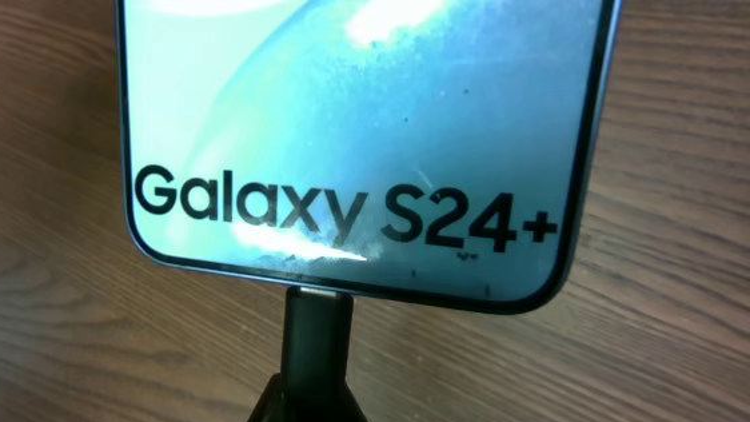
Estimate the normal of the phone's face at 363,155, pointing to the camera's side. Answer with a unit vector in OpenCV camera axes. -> [-0.11, 0.13, -0.99]
